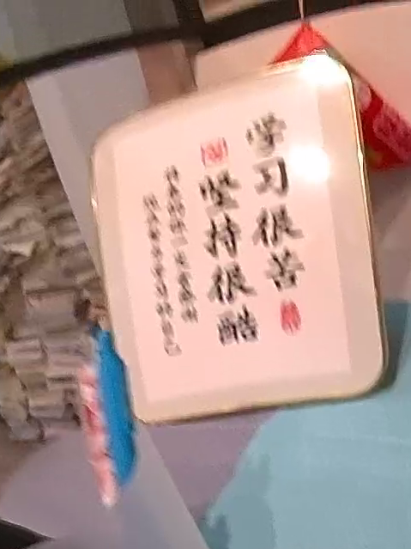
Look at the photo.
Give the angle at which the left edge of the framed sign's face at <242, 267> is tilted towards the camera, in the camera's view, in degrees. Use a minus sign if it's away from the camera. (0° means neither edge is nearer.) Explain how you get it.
Normal (right, down, forward): (-0.43, -0.06, -0.90)
Result: -22

